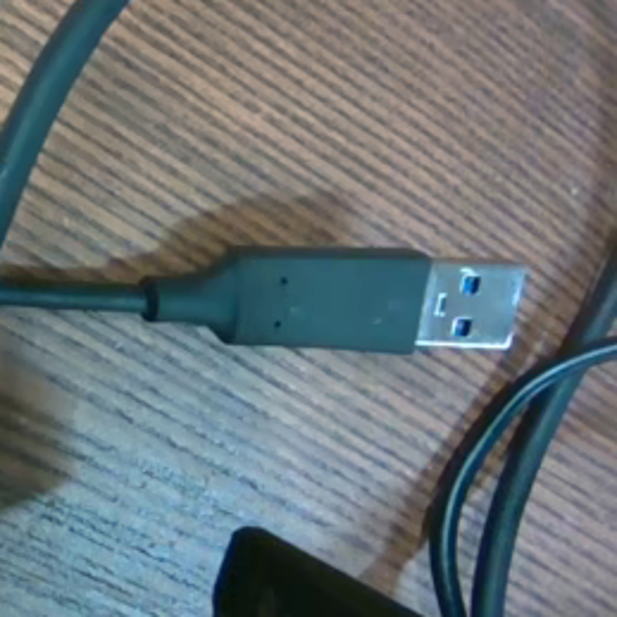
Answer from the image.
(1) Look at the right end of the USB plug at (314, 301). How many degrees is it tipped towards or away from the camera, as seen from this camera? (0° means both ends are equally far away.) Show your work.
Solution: Ends: right (523, 307); left (145, 295)
Axis, left to right (right, down, forward): x=0.92, y=0.03, z=0.39
Result: 24 degrees away.
